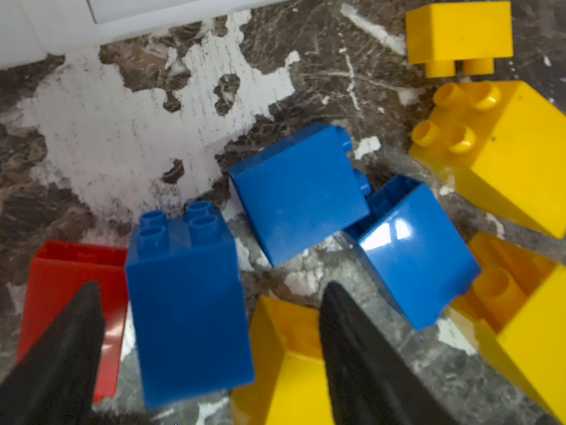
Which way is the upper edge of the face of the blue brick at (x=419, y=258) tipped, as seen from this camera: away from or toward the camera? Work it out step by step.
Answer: Normal (right, down, forward): x=0.30, y=0.30, z=-0.90
Result: Toward.
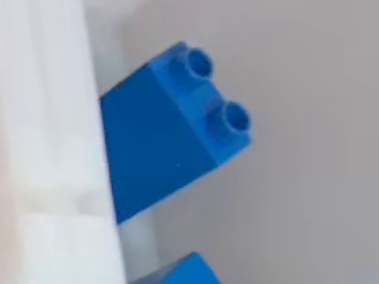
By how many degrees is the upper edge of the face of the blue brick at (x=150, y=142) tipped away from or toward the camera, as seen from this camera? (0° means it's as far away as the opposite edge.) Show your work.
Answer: Normal (right, down, forward): x=-0.46, y=0.28, z=-0.84
Result: 19° toward.
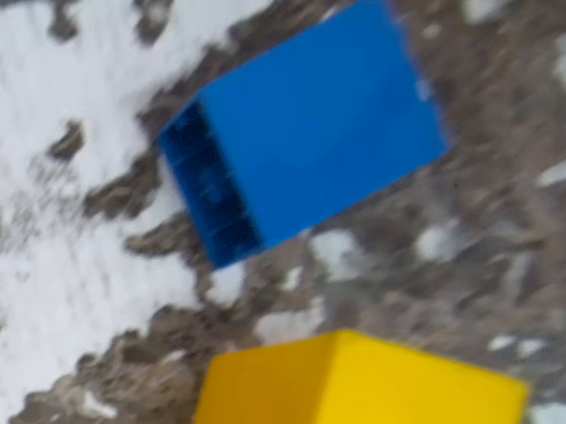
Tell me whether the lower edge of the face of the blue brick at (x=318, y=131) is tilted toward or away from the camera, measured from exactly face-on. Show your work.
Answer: Normal (right, down, forward): x=0.59, y=-0.29, z=-0.75
Result: Toward.
